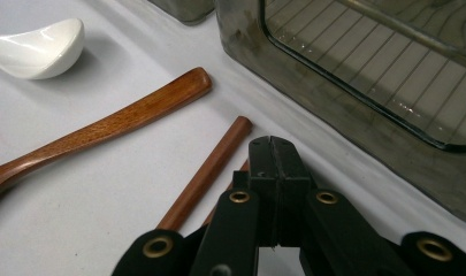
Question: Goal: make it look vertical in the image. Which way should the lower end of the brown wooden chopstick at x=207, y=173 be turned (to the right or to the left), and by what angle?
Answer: turn it to the right by 36°

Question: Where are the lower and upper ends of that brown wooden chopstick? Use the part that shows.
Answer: x=163, y=232 and x=247, y=118

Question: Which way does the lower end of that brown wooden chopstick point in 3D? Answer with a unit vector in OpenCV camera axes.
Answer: [-0.57, 0.78, -0.26]

